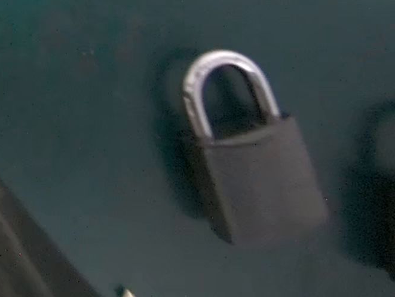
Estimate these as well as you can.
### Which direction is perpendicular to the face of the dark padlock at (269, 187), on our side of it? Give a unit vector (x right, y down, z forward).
[0.60, 0.21, -0.77]

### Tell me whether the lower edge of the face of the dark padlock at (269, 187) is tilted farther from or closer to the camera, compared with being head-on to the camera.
Farther.

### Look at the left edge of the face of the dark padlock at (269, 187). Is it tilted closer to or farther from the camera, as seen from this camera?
Closer.

